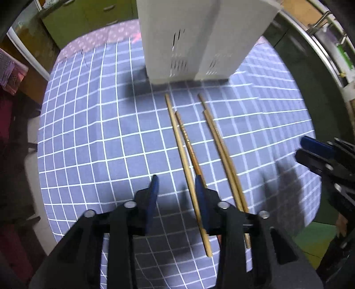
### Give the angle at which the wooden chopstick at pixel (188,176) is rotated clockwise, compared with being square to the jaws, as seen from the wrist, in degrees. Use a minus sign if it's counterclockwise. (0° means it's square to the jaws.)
-16

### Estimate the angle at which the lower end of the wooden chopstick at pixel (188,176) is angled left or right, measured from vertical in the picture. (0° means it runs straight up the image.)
15 degrees right

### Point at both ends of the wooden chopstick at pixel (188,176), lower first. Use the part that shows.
(209,257) and (166,93)

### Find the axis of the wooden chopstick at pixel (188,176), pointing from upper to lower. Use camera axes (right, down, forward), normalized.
(0.26, 0.96, -0.15)

